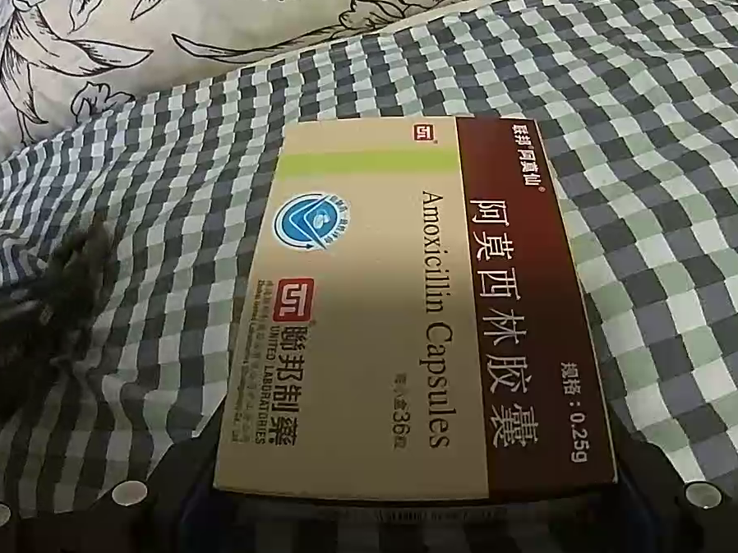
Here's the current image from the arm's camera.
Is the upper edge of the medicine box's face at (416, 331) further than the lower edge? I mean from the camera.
yep
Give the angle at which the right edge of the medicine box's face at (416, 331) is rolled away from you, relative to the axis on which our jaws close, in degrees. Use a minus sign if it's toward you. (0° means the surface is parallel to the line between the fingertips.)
-2
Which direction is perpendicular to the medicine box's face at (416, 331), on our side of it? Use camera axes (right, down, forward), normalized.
[-0.11, -0.57, -0.81]
